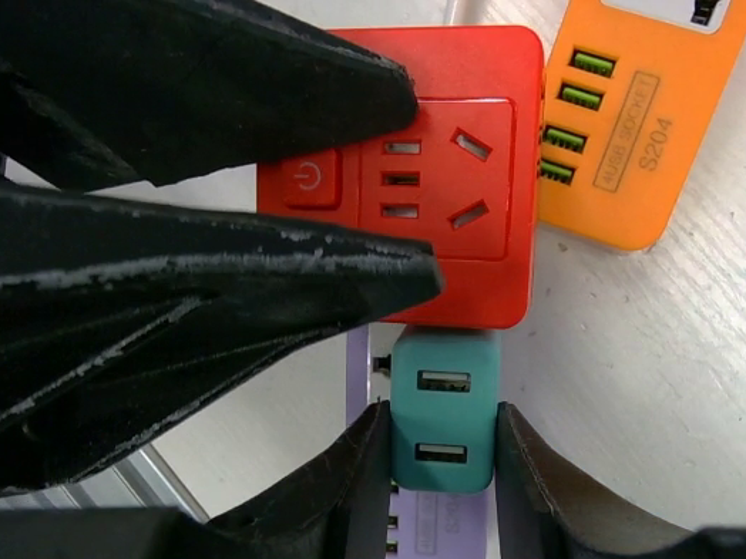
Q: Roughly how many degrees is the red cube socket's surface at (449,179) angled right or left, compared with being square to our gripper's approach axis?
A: Left by 8 degrees.
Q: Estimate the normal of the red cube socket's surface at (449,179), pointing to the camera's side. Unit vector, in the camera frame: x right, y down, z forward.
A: [-0.24, 0.05, -0.97]
